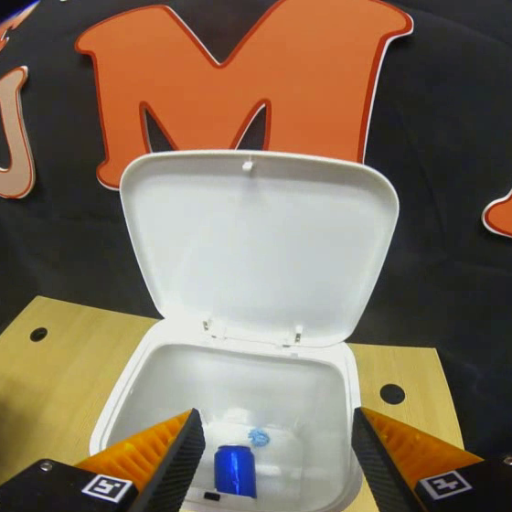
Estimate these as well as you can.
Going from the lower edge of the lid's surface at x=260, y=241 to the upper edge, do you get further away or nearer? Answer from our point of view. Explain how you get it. Normal (right, down, forward): x=-0.19, y=0.55, z=-0.82
Result: nearer
